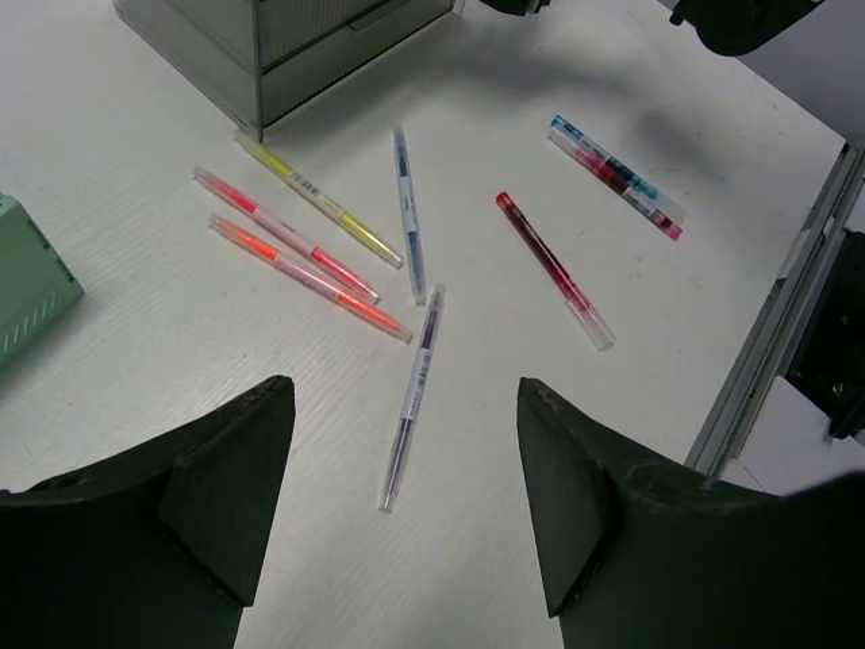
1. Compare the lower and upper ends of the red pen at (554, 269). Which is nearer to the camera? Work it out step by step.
Ends: upper (499, 193); lower (610, 346)
Axis, lower to upper (right, down, forward): (-0.54, -0.82, 0.18)
Result: Lower
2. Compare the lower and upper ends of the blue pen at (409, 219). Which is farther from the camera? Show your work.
Ends: lower (421, 304); upper (397, 129)
Axis, upper to lower (right, down, forward): (0.13, 0.92, -0.36)
Result: Upper
